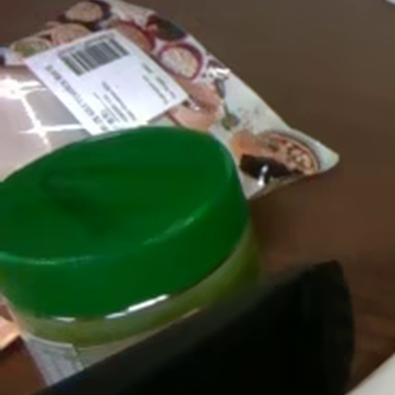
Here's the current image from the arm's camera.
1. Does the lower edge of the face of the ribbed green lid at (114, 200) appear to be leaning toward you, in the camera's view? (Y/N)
Y
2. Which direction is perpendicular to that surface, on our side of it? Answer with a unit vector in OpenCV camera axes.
x=-0.22, y=-0.76, z=-0.61
